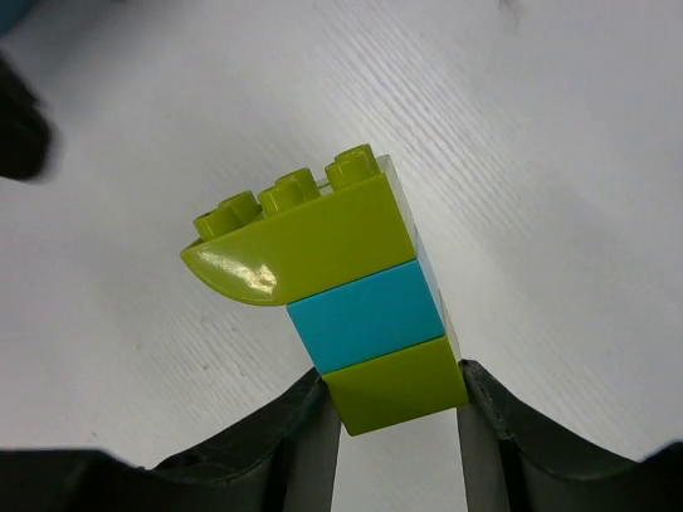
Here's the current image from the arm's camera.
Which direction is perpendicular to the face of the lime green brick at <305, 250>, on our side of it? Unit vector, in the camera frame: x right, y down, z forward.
[-0.08, 0.34, -0.94]
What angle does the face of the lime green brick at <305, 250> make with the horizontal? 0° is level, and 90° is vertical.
27 degrees
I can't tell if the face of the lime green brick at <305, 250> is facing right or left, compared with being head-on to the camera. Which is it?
left
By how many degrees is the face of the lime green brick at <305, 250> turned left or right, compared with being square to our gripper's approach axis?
2 degrees right
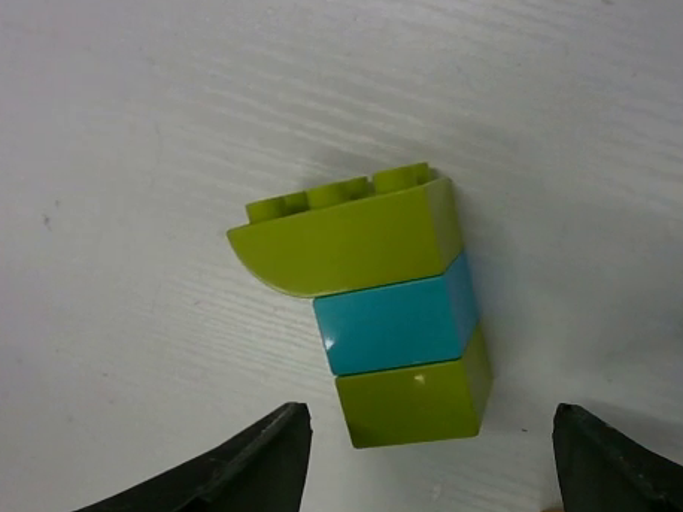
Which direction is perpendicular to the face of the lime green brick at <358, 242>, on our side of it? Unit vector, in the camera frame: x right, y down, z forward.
[-0.30, 0.20, -0.93]
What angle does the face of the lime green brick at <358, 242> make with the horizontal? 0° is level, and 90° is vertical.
3 degrees
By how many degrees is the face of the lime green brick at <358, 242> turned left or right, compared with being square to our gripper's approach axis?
10 degrees left
